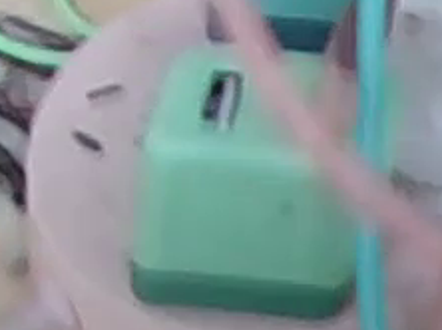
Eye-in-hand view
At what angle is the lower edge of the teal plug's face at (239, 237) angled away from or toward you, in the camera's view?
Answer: away by 53°
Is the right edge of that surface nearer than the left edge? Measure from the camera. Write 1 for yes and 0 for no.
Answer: 1
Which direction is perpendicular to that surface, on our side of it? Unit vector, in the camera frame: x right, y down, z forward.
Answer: [-0.16, 0.75, -0.64]
